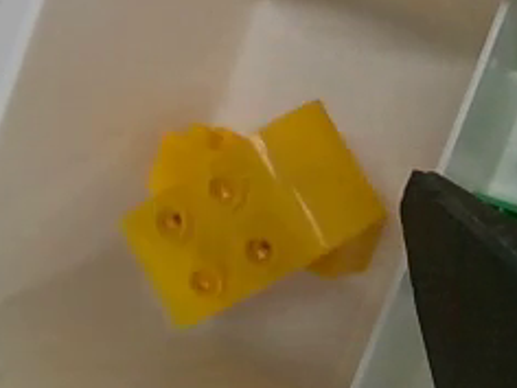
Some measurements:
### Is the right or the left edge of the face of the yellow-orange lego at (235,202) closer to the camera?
The right edge.

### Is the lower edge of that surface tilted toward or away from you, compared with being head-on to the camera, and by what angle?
7° toward me.

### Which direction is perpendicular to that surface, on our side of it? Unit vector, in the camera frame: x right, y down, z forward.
[-0.36, -0.13, -0.92]

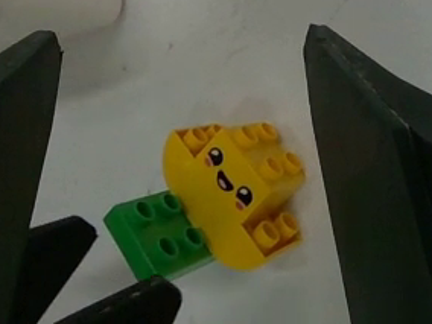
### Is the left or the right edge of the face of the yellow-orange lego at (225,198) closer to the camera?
The right edge.

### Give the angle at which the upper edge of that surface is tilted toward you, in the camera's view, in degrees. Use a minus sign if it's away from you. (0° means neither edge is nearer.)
8

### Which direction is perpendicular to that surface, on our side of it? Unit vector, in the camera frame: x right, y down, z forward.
[-0.53, 0.07, -0.85]

